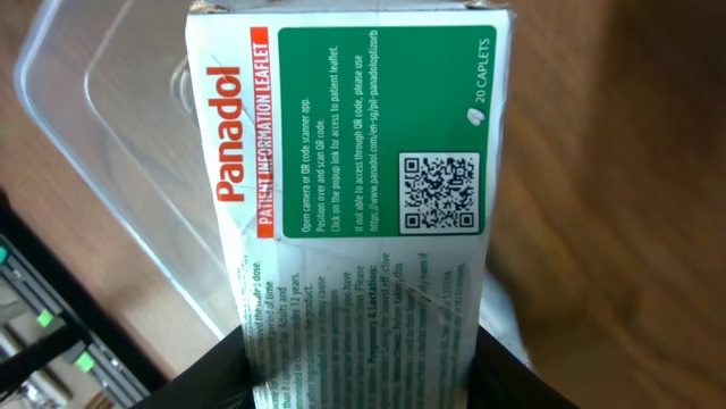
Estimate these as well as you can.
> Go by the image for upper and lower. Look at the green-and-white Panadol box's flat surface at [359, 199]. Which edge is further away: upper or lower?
The lower edge.
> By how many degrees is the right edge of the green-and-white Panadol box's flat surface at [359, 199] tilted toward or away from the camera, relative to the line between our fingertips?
0 degrees.
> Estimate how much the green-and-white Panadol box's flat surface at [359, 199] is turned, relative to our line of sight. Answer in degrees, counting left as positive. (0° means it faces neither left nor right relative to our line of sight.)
1
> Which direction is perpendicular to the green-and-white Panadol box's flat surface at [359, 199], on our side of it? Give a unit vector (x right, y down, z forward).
x=0.00, y=0.20, z=-0.98
